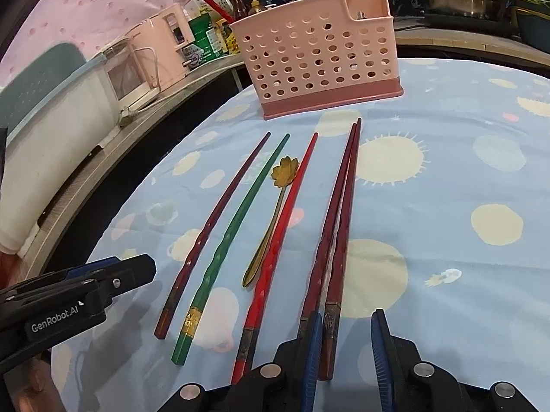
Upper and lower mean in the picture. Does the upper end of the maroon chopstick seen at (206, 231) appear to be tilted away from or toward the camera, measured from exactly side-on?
away
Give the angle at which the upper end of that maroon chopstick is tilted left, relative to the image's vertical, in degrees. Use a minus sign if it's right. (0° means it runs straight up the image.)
-28
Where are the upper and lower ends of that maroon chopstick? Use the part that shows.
(270, 132) and (158, 338)
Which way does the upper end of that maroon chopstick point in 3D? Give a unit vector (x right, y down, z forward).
[0.33, -0.71, 0.62]
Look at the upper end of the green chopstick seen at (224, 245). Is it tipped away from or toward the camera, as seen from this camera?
away
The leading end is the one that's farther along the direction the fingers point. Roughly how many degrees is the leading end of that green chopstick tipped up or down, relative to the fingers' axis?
41° up
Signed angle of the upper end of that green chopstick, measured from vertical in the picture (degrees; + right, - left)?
26
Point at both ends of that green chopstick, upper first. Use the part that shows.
(288, 134) and (176, 364)
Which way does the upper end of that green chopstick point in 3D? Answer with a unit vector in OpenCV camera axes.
[0.33, -0.71, 0.63]
